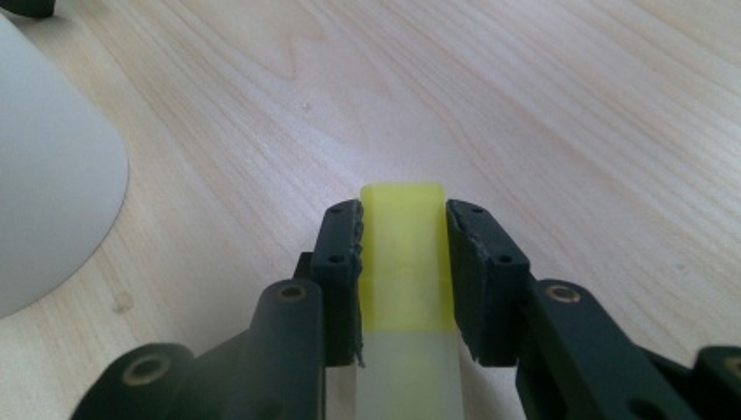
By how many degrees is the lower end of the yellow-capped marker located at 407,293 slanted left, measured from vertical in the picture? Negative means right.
-3
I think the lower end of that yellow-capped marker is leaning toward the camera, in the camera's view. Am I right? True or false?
true
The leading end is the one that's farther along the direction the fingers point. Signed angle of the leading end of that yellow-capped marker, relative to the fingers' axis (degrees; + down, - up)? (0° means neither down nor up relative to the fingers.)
-45
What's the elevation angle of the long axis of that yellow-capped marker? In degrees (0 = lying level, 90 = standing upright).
2°
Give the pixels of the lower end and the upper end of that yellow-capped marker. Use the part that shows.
414,419 and 400,182
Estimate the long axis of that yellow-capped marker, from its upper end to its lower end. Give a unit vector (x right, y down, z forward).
[0.02, 0.89, -0.45]
